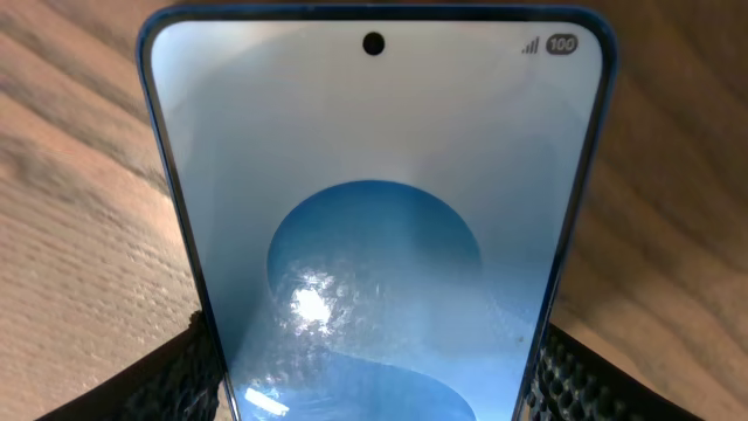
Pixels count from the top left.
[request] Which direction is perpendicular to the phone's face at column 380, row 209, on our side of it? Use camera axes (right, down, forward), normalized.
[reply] x=-0.03, y=0.43, z=-0.90
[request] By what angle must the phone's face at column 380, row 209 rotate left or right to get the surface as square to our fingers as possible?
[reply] turn it right by 1 degree
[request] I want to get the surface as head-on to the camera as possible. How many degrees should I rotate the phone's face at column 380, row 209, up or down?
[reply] turn it up by 25 degrees
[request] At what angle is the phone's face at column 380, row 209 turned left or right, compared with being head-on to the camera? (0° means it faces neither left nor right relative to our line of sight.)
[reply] left by 1 degree
